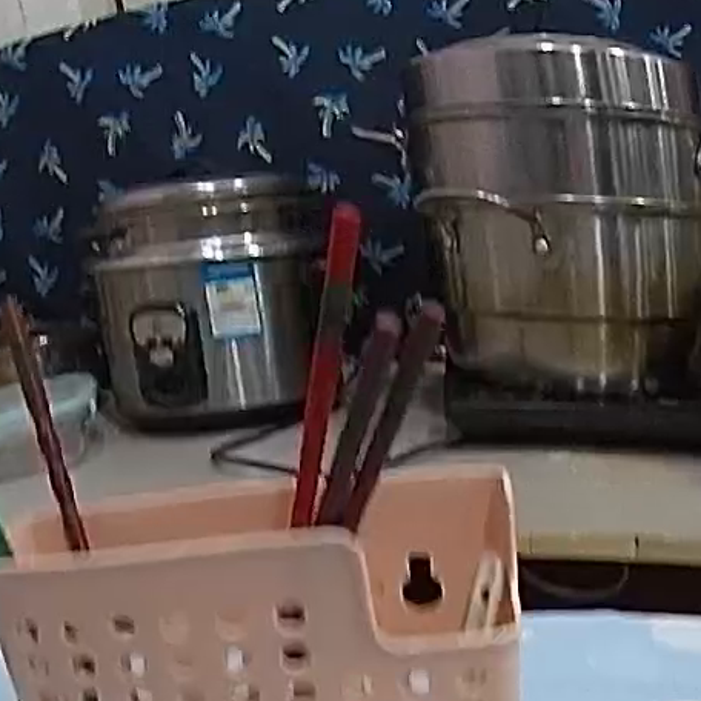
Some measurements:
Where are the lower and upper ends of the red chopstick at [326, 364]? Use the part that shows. [298, 527] and [351, 203]
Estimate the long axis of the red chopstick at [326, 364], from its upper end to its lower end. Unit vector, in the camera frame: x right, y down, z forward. [-0.18, 0.97, 0.19]
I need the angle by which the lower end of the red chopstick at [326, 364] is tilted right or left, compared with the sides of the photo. left by 9°
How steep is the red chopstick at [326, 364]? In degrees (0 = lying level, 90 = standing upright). 73°
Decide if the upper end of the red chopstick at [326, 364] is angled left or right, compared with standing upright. right
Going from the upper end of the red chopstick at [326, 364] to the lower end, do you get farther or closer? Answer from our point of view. farther
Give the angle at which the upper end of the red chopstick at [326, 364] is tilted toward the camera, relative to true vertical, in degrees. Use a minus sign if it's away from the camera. 4
